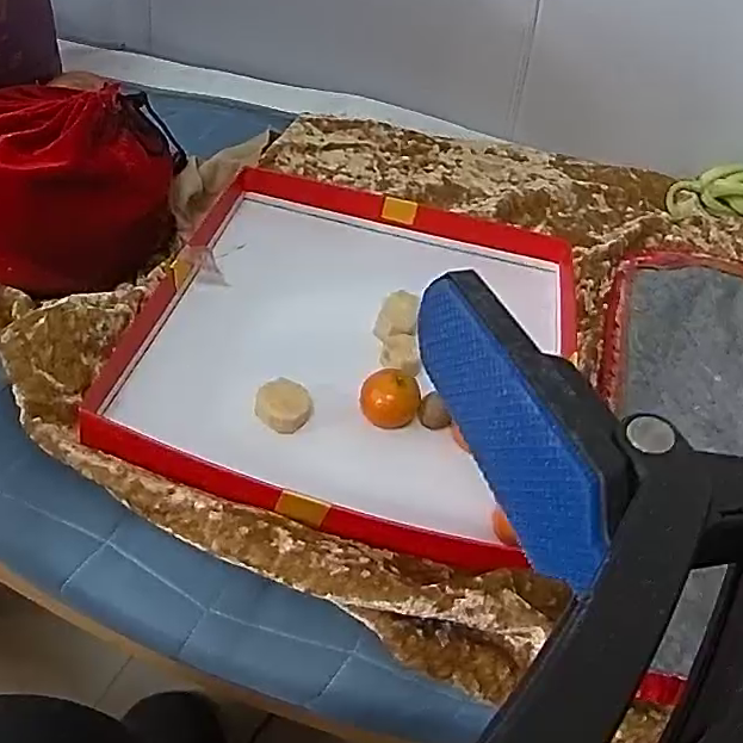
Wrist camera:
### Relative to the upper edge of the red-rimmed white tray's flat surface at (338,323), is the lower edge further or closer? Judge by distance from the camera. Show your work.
Normal (right, down, forward): x=0.20, y=-0.65, z=-0.74
Result: closer

